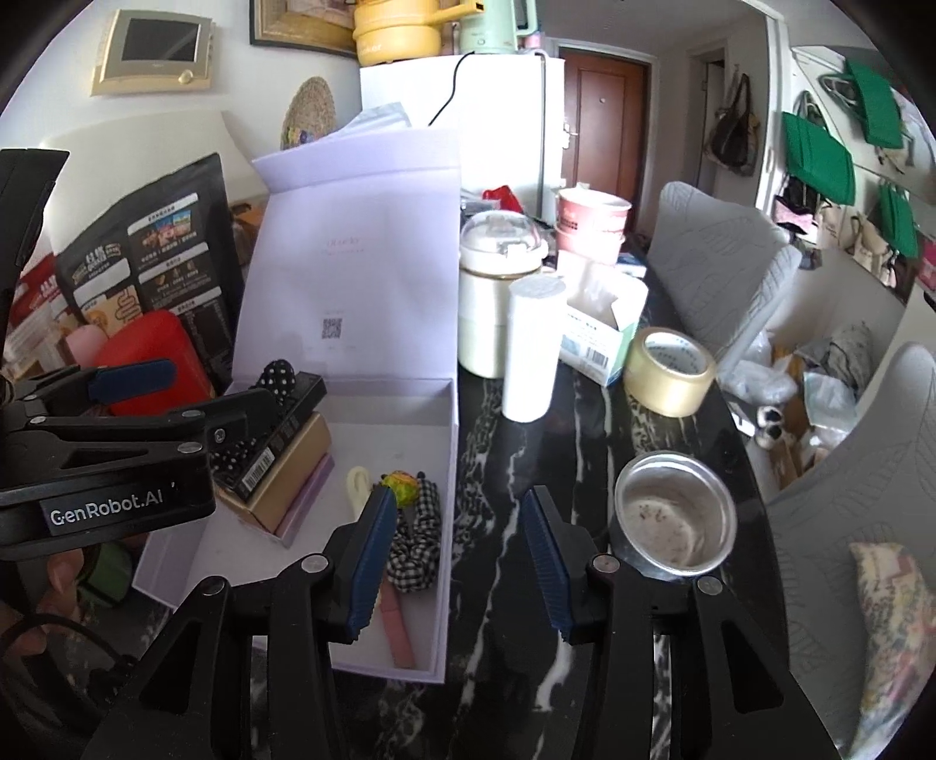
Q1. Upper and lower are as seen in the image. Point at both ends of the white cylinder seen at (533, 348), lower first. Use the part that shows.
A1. (523, 422) and (540, 273)

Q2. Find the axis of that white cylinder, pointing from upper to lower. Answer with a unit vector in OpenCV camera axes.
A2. [0.01, 0.77, 0.63]

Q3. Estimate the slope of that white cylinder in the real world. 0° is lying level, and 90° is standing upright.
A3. 88 degrees

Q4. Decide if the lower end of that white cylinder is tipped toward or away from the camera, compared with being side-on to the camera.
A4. away

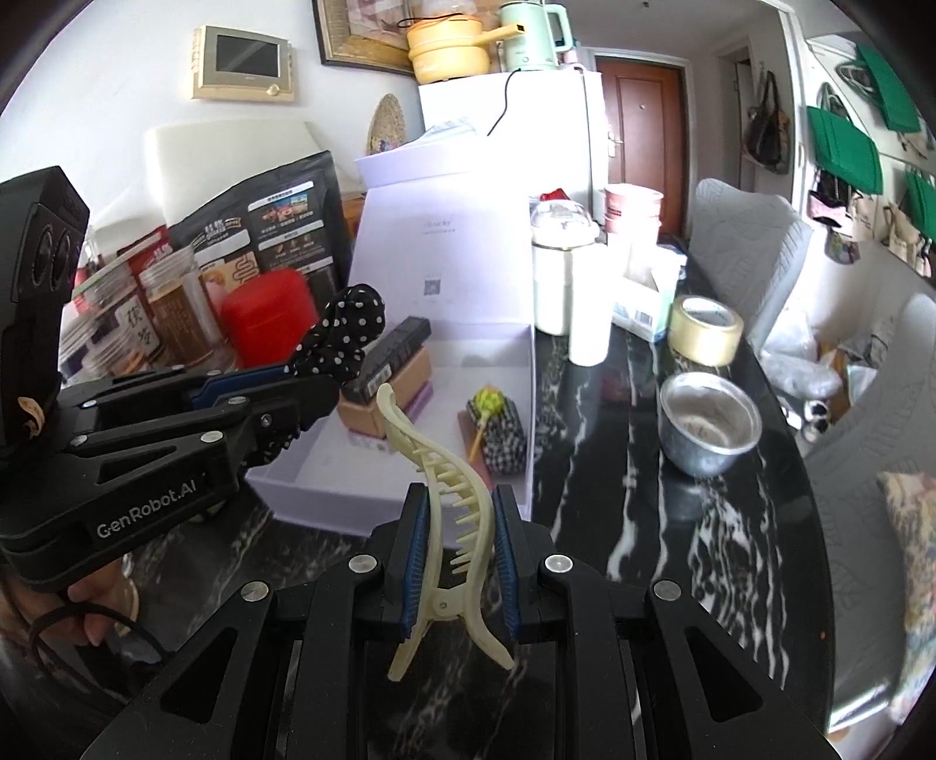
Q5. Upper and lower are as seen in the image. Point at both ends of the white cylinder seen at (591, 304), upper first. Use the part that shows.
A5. (593, 243) and (586, 366)

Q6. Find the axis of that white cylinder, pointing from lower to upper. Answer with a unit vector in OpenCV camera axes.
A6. [-0.12, -0.79, -0.60]

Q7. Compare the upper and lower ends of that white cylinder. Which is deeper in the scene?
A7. lower

